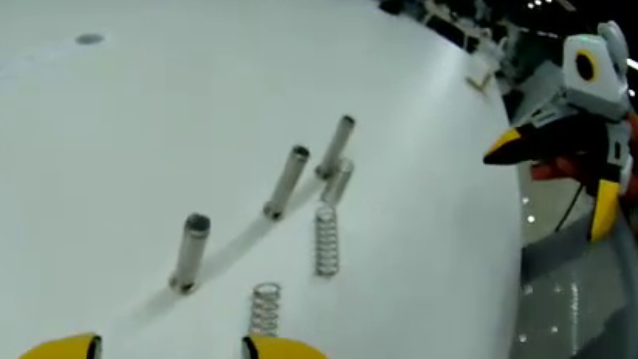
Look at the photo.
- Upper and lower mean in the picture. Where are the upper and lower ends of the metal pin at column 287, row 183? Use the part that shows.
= column 303, row 147 and column 269, row 218
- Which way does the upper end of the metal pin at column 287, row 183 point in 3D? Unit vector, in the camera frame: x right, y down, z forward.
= x=0.39, y=-0.69, z=-0.61
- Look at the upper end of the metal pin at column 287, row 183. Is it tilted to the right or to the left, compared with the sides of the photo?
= right
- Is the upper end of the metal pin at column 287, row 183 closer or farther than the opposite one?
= closer
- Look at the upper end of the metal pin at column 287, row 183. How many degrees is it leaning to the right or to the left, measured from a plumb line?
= 0 degrees
